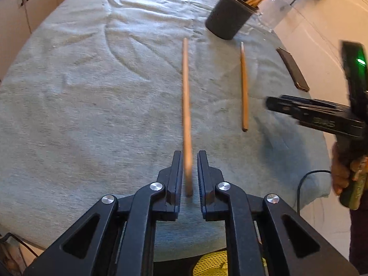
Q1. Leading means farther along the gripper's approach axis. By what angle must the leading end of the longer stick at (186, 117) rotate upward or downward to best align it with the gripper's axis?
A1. turn it down by 46 degrees

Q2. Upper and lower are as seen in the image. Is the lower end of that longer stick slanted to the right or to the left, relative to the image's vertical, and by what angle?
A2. right by 1 degree

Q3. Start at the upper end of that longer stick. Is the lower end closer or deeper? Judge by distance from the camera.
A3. closer

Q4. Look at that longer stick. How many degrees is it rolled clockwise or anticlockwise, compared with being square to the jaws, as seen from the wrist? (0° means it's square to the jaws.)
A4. anticlockwise by 3 degrees

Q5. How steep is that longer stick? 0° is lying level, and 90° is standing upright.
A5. 1 degree

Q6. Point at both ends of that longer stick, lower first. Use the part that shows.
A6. (188, 196) and (184, 38)

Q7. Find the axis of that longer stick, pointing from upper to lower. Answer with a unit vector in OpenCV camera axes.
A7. x=0.02, y=0.94, z=-0.34

